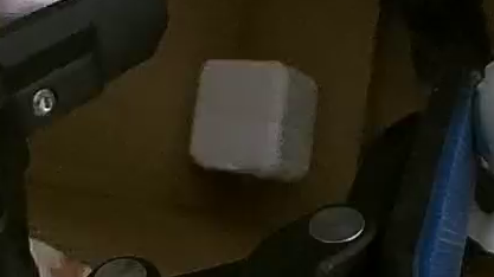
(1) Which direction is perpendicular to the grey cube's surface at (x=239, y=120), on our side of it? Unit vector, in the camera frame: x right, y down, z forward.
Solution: (-0.55, -0.12, -0.82)
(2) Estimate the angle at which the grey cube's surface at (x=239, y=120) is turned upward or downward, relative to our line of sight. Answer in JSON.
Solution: {"direction": "up", "degrees": 10}
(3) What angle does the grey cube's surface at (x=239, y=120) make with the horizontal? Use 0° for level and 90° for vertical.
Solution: 2°
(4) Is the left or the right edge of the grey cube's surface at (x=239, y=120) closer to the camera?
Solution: right
